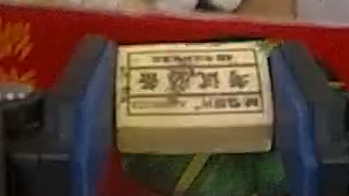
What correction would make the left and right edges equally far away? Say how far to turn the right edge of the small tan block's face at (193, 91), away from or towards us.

turn it 6 deg away from us

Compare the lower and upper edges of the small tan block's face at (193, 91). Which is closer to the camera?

lower

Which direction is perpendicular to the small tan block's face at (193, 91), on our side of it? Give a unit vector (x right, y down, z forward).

(-0.09, -0.71, -0.70)

